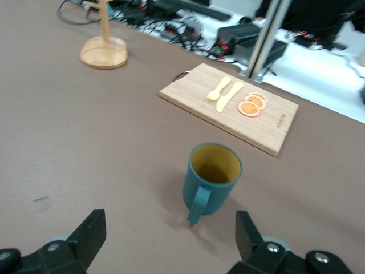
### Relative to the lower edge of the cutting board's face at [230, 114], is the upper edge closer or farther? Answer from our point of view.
farther

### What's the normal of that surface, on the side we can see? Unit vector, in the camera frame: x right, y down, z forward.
[0.14, -0.70, -0.70]

